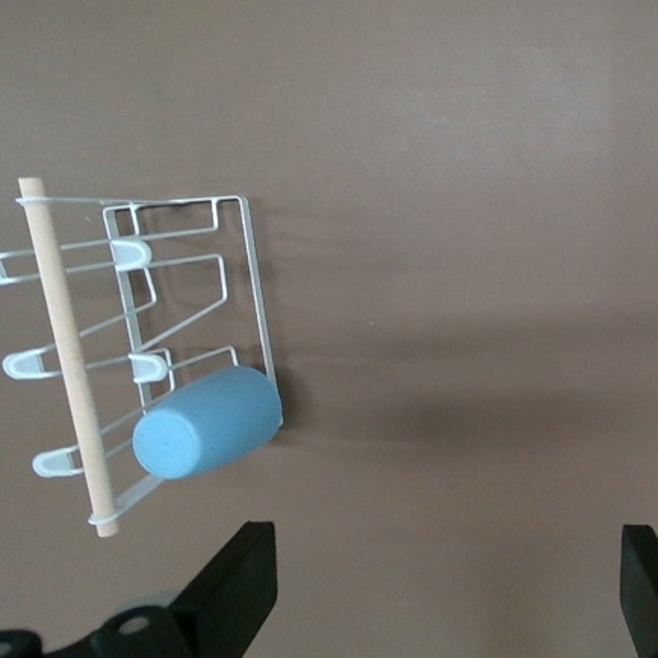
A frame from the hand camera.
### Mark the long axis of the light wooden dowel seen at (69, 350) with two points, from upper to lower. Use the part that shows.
(30, 178) and (107, 516)

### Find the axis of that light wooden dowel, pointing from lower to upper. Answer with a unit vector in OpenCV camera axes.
x=-0.13, y=-0.97, z=-0.20

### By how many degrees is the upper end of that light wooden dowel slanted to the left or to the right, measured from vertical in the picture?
13° left.

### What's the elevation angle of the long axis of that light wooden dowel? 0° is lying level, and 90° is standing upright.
0°.

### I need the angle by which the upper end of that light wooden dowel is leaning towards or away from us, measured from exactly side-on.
10° towards.

